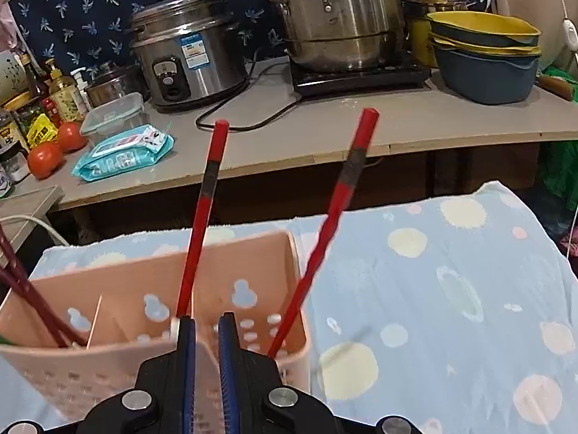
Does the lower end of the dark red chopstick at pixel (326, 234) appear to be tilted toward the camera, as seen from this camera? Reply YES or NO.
NO
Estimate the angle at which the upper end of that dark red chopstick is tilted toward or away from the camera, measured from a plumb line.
away by 21 degrees
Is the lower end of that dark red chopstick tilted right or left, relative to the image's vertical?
left
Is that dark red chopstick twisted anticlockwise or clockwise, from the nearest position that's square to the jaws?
clockwise
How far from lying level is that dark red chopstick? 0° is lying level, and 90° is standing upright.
56 degrees
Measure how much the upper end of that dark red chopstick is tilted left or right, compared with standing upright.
right by 28 degrees
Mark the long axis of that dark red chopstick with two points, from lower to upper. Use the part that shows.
(269, 357) and (372, 108)
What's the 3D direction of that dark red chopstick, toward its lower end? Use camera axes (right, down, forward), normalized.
[-0.34, 0.90, 0.29]
